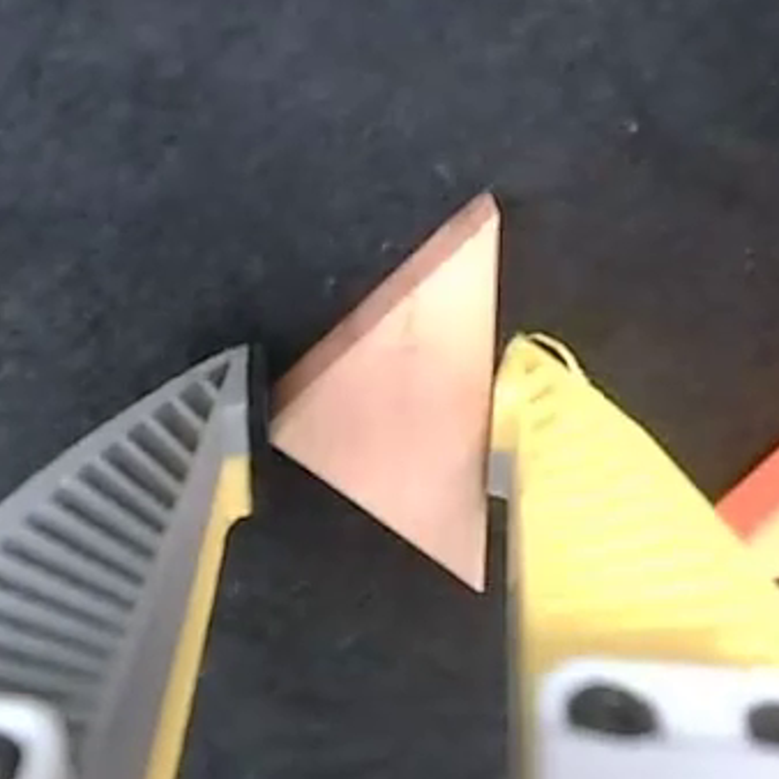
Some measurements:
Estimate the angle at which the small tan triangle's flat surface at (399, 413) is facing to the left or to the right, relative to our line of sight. 0 deg.
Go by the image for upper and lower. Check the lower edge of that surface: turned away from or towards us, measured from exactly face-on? Away.
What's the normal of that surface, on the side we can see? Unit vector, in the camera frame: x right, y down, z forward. [0.00, 0.40, -0.92]
